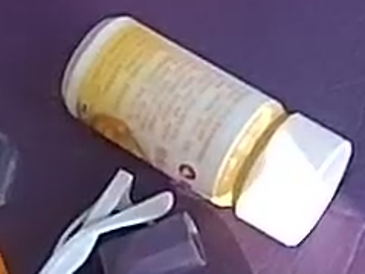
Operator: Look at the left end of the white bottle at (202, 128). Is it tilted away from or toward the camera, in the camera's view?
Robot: away from the camera
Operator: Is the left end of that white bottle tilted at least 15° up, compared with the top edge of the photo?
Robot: yes
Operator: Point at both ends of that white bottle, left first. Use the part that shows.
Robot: (77, 49) and (328, 204)
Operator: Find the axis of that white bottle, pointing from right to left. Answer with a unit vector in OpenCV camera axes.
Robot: (-0.82, -0.52, 0.24)
